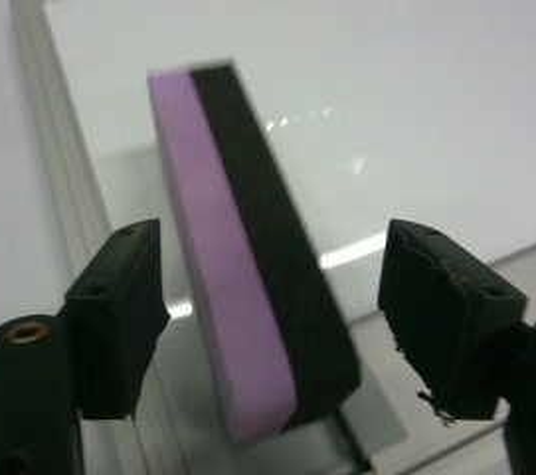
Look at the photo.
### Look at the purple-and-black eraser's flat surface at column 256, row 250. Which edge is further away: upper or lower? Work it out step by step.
Normal (right, down, forward): [0.11, -0.53, -0.84]
Result: Upper.

